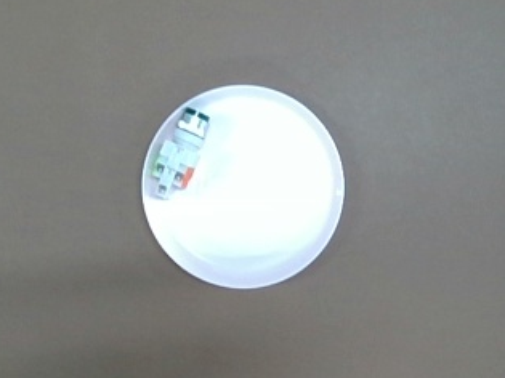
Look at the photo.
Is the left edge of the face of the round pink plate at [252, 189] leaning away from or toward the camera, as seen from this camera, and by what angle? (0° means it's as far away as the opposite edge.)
2 deg away
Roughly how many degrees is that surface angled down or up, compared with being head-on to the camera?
1 deg down
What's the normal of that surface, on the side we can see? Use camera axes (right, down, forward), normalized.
x=-0.04, y=0.01, z=-1.00
